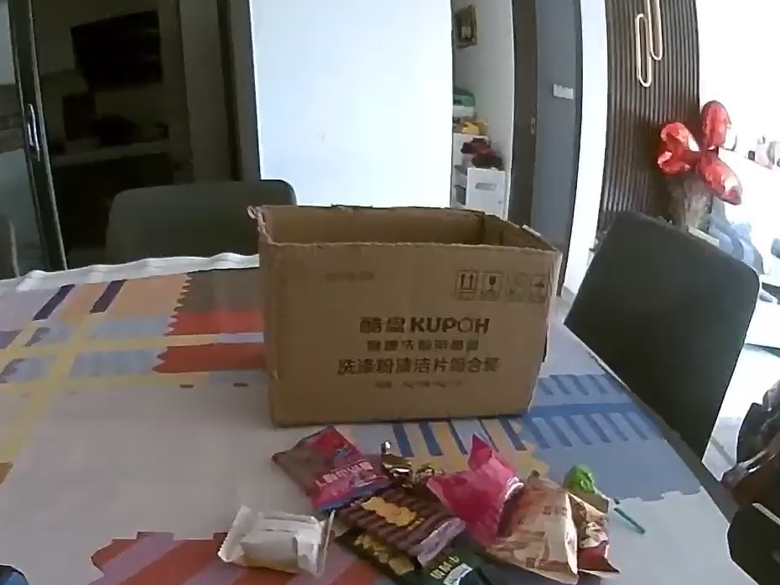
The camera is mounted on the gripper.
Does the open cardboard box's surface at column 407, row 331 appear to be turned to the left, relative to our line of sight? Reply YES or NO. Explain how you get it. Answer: Normal (right, down, forward): [0.23, 0.35, -0.91]
Result: NO
